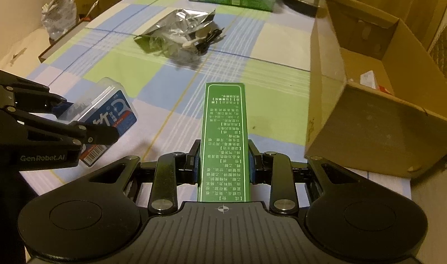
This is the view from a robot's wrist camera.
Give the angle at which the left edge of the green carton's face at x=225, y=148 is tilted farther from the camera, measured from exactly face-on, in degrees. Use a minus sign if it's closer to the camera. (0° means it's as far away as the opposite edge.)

0

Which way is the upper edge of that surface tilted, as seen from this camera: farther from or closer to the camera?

Farther from the camera

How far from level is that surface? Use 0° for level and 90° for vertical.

5°

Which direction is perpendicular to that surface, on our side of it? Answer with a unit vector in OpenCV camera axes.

x=-0.01, y=-0.49, z=-0.87

